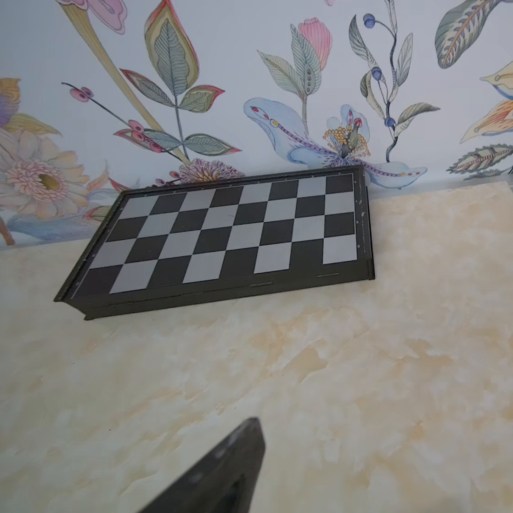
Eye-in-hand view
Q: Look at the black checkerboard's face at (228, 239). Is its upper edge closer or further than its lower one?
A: further
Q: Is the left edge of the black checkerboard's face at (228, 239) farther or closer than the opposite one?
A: farther
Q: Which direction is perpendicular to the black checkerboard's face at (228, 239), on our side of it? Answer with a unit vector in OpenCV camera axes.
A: x=-0.36, y=-0.64, z=-0.68
